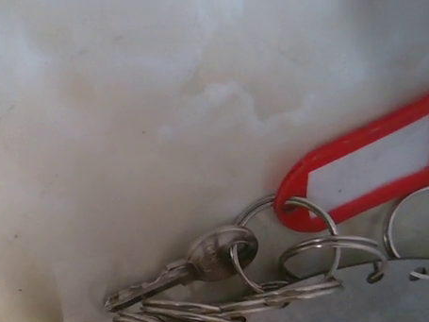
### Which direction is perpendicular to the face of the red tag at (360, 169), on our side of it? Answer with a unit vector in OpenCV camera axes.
x=0.34, y=0.34, z=-0.88

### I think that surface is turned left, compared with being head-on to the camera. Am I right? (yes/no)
No.

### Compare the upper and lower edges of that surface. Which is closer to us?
Upper.

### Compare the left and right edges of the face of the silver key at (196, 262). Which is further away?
Right.

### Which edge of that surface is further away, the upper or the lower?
Lower.

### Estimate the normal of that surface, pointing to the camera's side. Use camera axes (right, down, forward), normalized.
x=0.31, y=0.29, z=-0.91

